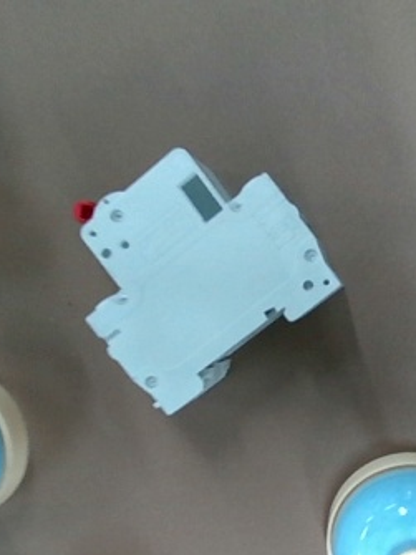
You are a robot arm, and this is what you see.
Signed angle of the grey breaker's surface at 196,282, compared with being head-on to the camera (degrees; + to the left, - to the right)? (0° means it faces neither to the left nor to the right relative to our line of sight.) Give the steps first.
Normal (right, down, forward): [-0.25, -0.02, -0.97]
Result: 15
